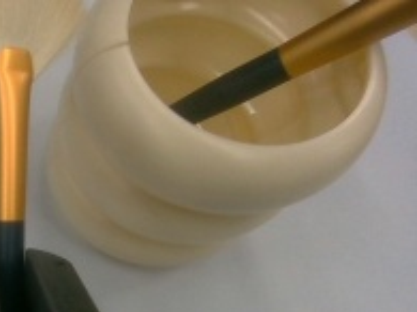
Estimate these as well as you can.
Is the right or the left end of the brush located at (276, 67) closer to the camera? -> right
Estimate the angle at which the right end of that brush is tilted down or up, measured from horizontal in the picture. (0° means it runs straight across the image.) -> up by 25 degrees
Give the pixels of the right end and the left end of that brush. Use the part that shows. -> (416, 2) and (174, 114)
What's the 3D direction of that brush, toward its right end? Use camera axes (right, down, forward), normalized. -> [0.89, -0.32, -0.33]
